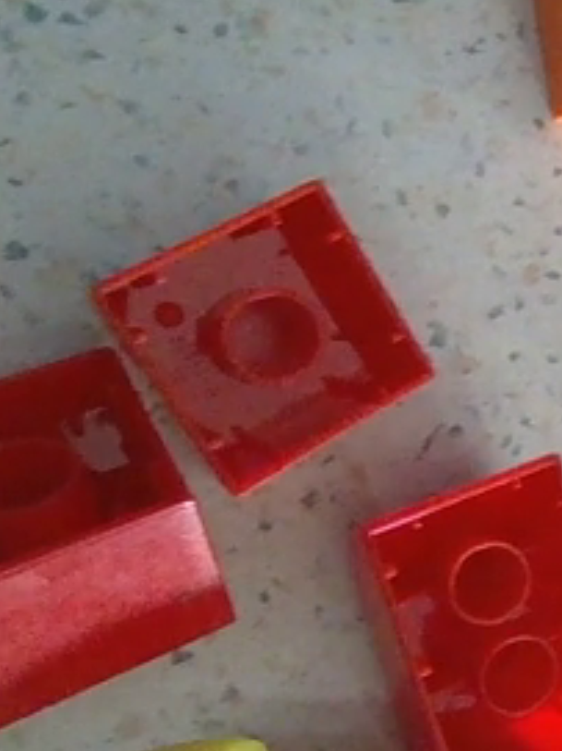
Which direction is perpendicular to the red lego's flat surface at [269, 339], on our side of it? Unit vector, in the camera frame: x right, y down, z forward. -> x=0.13, y=0.04, z=-0.99
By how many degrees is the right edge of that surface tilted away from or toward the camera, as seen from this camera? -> away from the camera by 7 degrees
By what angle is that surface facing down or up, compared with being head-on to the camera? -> 0 degrees
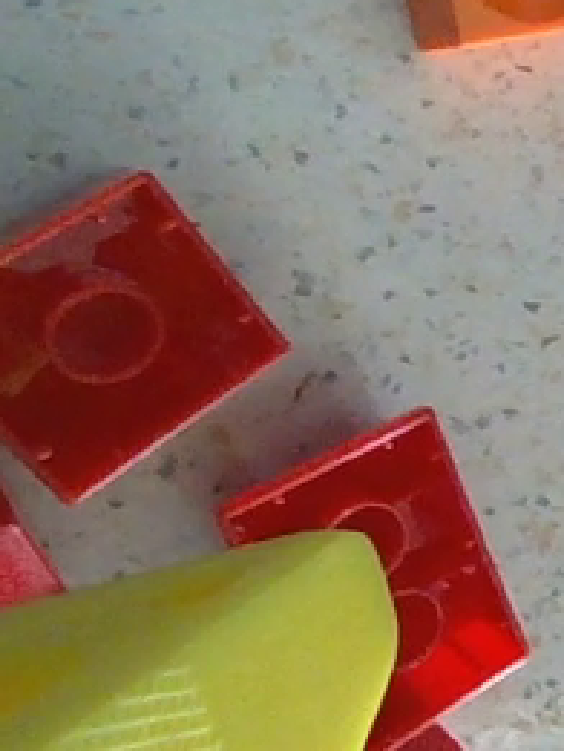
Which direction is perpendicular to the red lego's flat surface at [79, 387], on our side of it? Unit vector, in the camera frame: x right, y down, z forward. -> x=0.22, y=0.14, z=-0.97
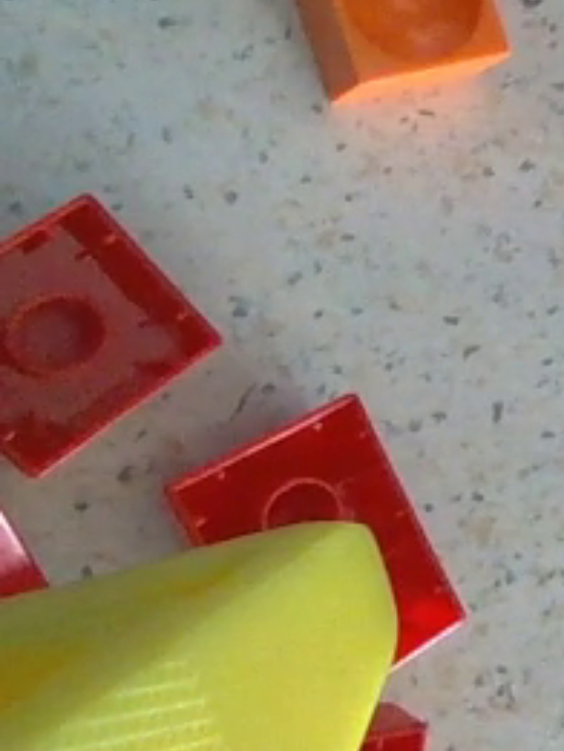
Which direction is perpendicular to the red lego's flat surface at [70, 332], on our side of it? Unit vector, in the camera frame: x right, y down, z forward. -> x=0.15, y=0.00, z=-0.99
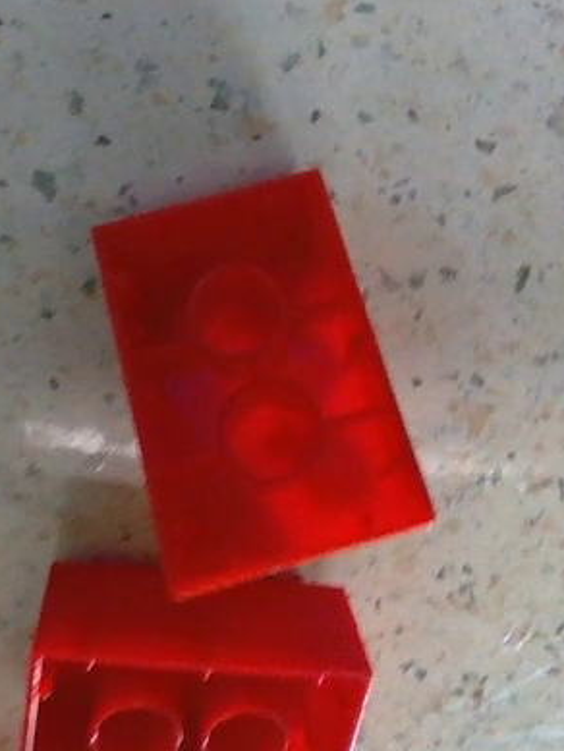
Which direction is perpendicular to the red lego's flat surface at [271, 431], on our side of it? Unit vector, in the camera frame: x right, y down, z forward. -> x=0.13, y=0.28, z=-0.95
